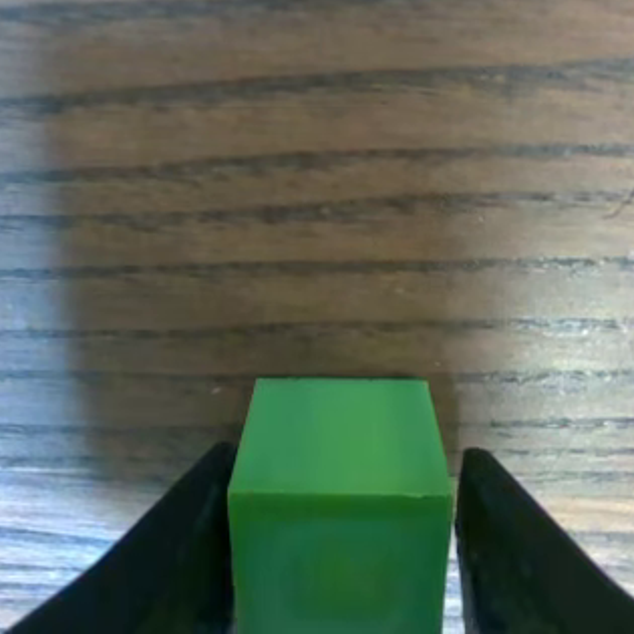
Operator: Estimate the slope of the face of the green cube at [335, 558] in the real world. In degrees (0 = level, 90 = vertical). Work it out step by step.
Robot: Normal (right, down, forward): [-0.05, 0.34, -0.94]
Up: [-0.04, 0.38, -0.92]
Result: 3 degrees.
